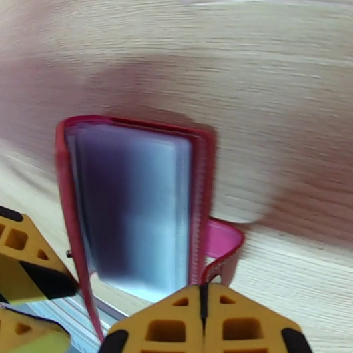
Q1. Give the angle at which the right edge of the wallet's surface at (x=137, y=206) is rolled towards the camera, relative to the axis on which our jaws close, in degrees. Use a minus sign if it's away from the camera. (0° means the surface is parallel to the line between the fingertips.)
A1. 13

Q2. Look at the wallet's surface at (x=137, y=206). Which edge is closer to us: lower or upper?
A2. the upper edge

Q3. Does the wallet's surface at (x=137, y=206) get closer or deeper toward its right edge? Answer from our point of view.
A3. closer

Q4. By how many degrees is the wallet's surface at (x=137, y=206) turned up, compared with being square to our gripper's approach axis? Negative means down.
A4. 11

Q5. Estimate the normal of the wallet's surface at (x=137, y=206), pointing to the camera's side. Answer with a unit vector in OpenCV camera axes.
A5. (-0.31, 0.33, -0.89)

